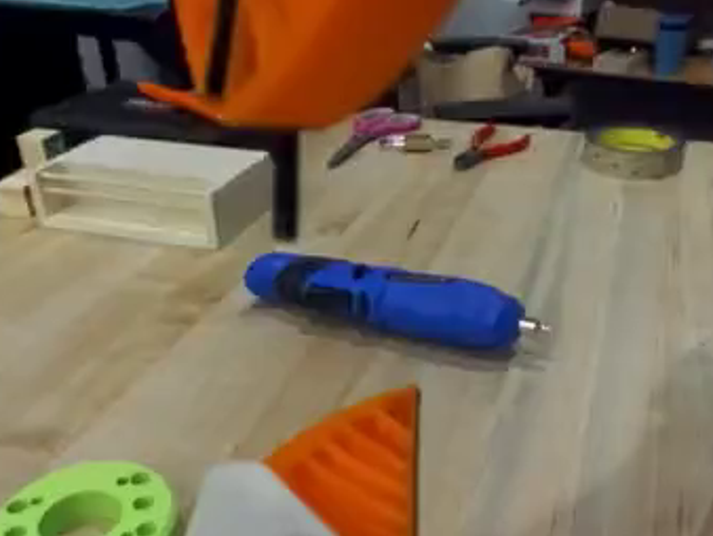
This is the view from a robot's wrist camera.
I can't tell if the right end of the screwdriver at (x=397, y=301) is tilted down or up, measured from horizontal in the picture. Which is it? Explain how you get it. Ends: right (x=547, y=331); left (x=246, y=271)
Result: down
